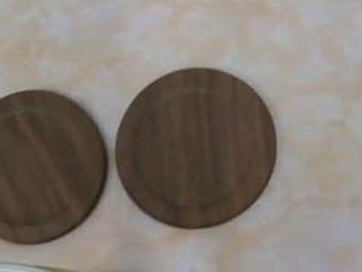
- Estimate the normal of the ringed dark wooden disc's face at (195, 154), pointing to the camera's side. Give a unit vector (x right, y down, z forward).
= x=-0.15, y=-0.27, z=-0.95
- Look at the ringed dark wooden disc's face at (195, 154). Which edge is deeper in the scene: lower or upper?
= Upper.
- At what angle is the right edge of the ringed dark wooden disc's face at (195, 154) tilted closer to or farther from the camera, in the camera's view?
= 8 degrees closer.
